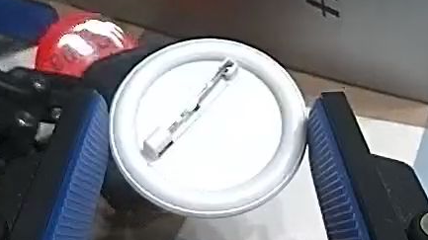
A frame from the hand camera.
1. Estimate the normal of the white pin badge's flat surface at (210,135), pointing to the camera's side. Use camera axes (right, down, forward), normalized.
[0.03, -0.36, -0.93]
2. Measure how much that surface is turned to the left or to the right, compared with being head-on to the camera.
Right by 1°
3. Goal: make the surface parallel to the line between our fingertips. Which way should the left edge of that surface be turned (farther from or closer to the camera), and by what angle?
Turn it farther from the camera by 1°
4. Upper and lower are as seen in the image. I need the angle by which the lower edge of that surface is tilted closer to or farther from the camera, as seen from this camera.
Closer by 19°
